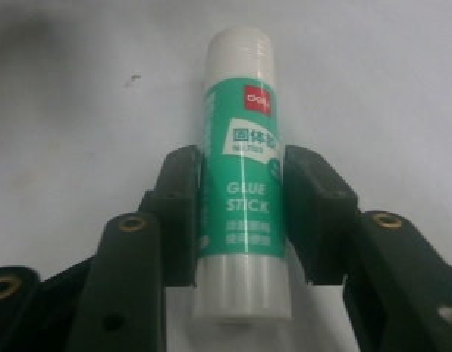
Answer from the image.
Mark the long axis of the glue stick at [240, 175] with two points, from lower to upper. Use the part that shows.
[241, 322] and [239, 28]
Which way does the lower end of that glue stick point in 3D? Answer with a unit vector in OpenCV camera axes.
[-0.01, 0.90, -0.44]
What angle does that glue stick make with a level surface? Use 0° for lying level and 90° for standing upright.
2 degrees.
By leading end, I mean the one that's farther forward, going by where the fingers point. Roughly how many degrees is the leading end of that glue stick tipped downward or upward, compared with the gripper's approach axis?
Up by 46 degrees.
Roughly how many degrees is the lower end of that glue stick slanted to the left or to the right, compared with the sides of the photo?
Right by 1 degree.
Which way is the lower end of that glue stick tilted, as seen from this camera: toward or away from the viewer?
Toward.
